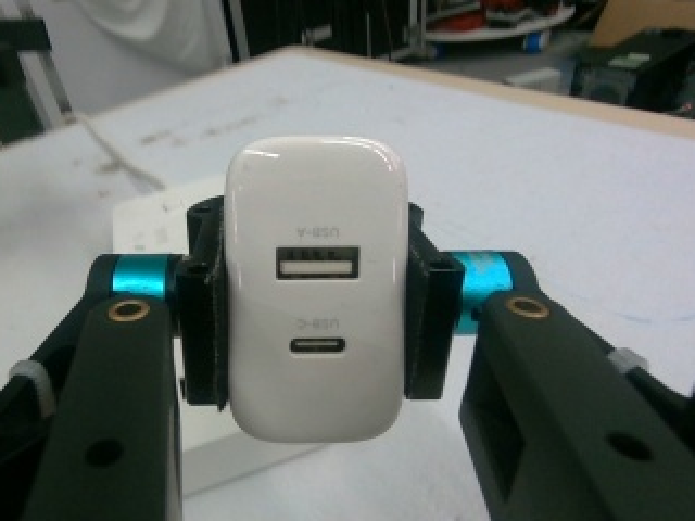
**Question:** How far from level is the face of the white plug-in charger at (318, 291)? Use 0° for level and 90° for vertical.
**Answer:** 59°

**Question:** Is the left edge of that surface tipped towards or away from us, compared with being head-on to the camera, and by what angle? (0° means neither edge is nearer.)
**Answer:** 4° towards us

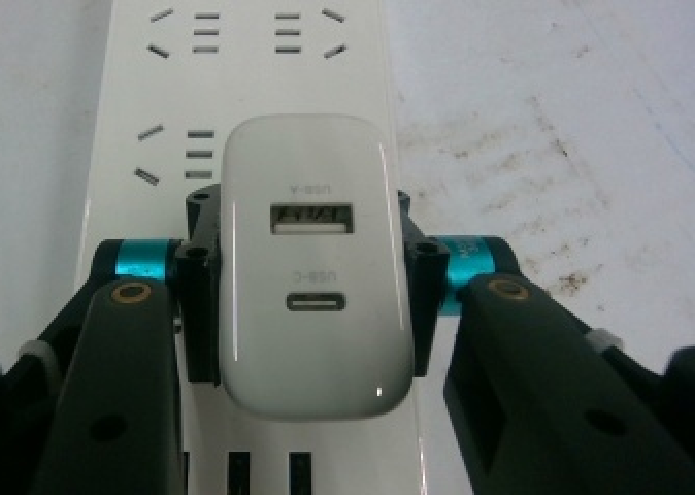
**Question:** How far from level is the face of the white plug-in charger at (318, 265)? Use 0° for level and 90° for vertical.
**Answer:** 2°

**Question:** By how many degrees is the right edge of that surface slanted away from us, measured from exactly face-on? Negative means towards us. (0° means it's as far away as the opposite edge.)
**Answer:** 5

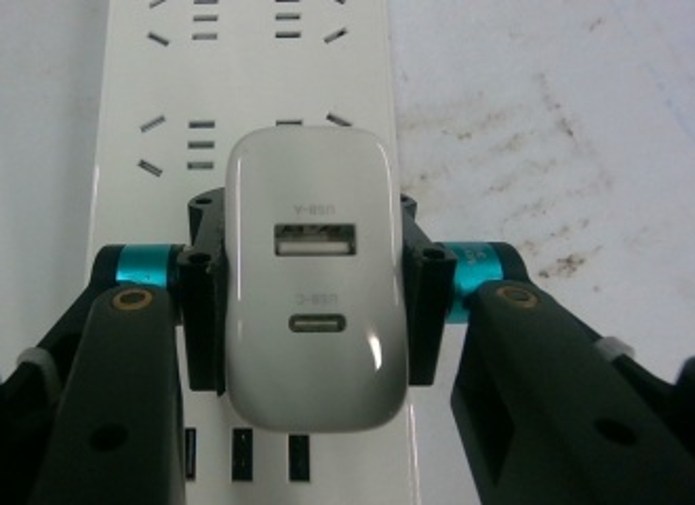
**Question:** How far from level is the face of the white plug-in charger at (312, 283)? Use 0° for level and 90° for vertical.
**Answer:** 3°

